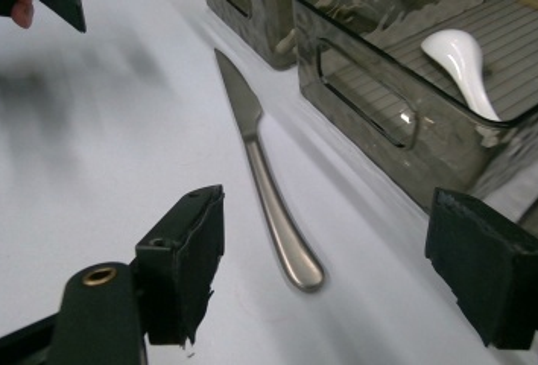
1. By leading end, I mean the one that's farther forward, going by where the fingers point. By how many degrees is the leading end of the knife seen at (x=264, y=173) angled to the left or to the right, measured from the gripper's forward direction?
left by 21°
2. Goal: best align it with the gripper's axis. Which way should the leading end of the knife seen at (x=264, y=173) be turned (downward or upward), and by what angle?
turn it down by 35°
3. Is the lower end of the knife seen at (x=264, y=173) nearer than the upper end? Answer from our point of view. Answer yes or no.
yes
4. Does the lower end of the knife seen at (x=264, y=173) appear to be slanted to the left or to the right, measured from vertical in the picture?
right
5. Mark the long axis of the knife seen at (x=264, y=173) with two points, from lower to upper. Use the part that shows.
(x=304, y=294) and (x=222, y=47)
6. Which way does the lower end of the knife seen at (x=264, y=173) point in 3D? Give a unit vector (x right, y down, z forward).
x=0.26, y=0.76, z=-0.60
